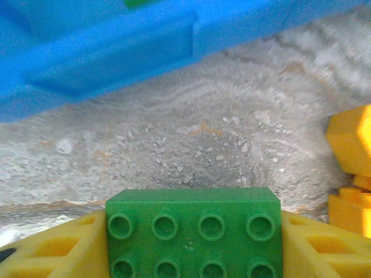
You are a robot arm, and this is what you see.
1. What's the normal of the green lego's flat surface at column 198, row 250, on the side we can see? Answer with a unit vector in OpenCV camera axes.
[-0.12, -0.04, -0.99]
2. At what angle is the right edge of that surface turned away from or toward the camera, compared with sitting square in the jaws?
Toward the camera by 5°.
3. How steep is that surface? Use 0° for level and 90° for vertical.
1°.
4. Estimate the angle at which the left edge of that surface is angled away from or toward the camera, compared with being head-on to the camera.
Away from the camera by 4°.
